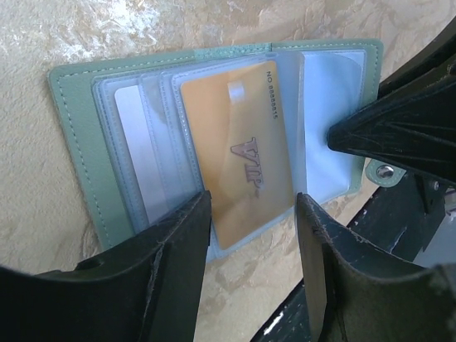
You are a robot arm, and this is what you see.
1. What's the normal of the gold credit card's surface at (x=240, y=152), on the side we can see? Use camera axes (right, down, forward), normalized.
[0.55, 0.21, -0.81]
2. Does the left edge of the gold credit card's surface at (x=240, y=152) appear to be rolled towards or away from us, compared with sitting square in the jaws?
towards
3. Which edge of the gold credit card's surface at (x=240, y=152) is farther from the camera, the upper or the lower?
lower
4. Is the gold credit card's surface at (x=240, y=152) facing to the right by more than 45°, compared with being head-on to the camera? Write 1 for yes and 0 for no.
0
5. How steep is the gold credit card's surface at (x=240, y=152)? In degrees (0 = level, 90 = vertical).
3°
